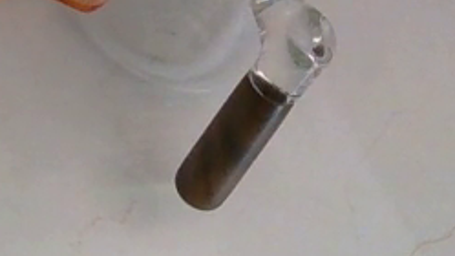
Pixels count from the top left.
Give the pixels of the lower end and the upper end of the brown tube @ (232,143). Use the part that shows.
(189,203) and (273,84)
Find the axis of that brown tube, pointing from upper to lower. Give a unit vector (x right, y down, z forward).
(-0.48, 0.68, 0.56)
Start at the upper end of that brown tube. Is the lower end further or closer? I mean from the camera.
further
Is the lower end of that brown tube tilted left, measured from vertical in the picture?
yes
